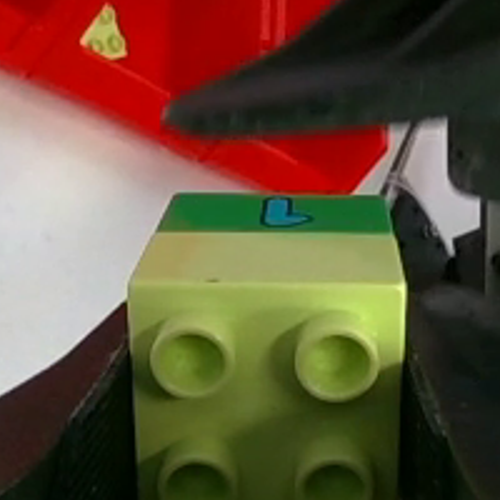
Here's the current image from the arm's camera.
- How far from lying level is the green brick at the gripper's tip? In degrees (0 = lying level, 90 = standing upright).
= 43 degrees
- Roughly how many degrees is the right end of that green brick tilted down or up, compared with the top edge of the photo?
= 0 degrees
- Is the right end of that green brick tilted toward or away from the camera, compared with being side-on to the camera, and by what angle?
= away by 6 degrees
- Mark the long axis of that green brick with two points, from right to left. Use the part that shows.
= x=391, y=215 and x=161, y=214
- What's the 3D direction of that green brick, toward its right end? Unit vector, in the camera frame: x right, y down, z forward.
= x=1.00, y=0.00, z=0.08
